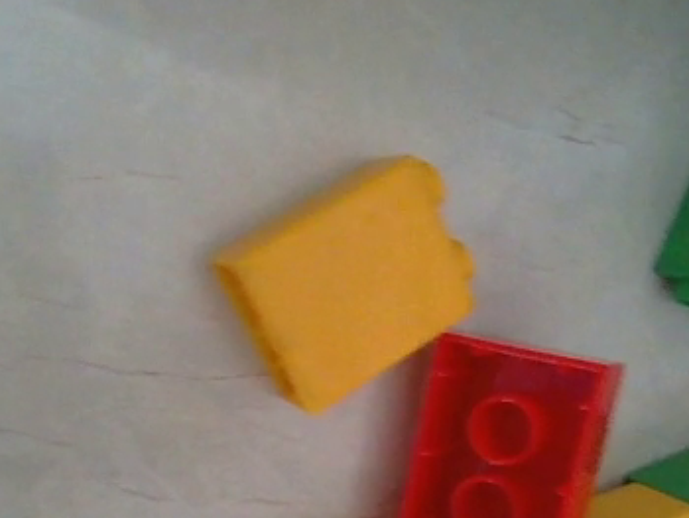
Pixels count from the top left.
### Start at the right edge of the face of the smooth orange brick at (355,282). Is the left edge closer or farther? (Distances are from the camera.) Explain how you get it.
Normal (right, down, forward): (0.43, 0.06, -0.90)
Result: Closer.

